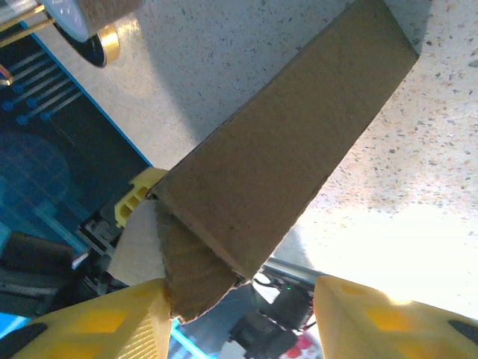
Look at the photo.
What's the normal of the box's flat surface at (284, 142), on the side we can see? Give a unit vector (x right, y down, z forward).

(0.44, -0.11, -0.89)

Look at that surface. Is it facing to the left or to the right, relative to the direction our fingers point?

Right

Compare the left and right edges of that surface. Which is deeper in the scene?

The right edge

